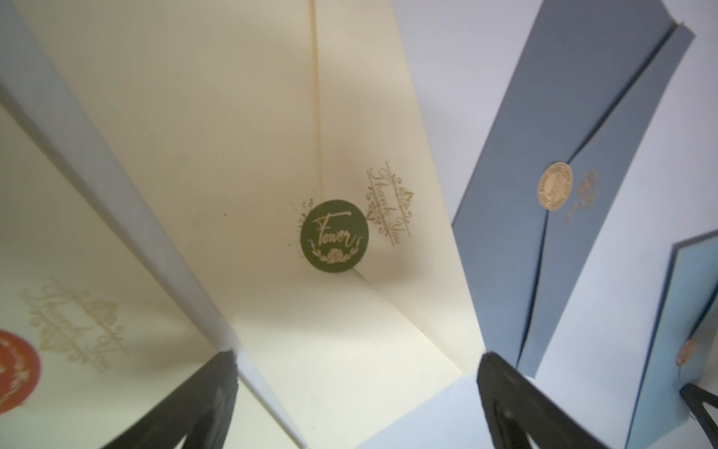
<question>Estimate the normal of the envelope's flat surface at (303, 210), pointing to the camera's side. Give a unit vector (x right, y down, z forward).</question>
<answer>(0.28, 0.25, -0.93)</answer>
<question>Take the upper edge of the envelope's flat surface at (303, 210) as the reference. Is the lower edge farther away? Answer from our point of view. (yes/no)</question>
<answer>yes</answer>
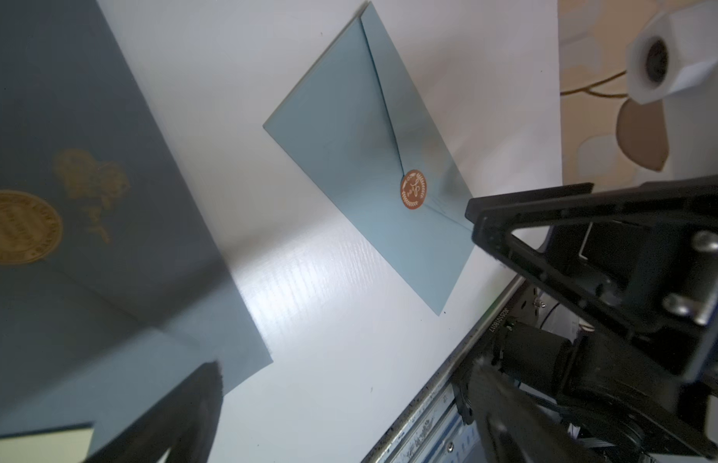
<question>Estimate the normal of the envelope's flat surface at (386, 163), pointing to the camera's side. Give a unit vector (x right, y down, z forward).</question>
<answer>(0.61, 0.12, -0.79)</answer>
